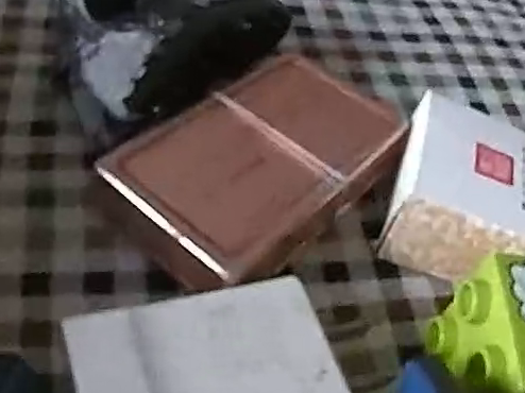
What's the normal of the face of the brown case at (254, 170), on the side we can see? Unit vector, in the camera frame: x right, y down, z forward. [0.18, -0.64, -0.74]
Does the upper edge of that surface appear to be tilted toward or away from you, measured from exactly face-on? Away.
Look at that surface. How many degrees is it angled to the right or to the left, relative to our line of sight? Right by 14°.
